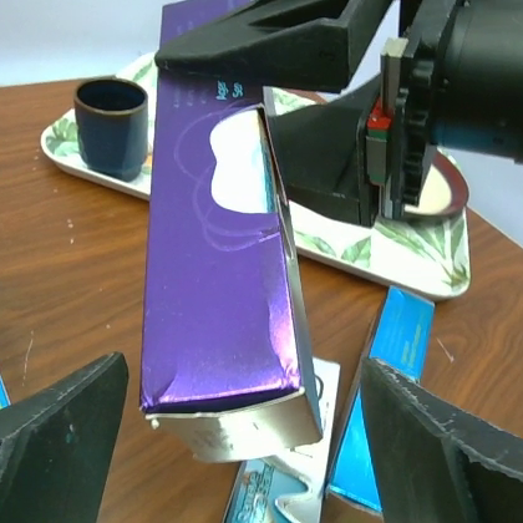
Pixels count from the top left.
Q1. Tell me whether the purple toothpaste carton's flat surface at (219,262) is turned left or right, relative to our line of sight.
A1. left

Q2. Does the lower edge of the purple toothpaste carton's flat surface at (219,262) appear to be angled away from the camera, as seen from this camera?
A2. nope

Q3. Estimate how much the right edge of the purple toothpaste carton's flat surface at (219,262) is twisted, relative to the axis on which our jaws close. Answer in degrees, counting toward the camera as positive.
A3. 11

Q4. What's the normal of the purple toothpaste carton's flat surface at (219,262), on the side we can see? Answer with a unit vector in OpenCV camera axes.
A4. [-0.19, -0.57, -0.80]

